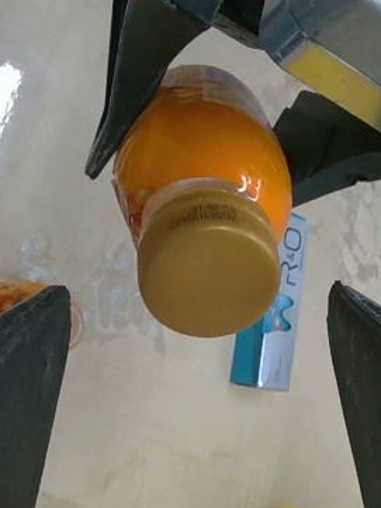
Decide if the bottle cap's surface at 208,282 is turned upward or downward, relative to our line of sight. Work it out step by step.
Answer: Normal (right, down, forward): x=0.05, y=0.54, z=-0.84
Result: down
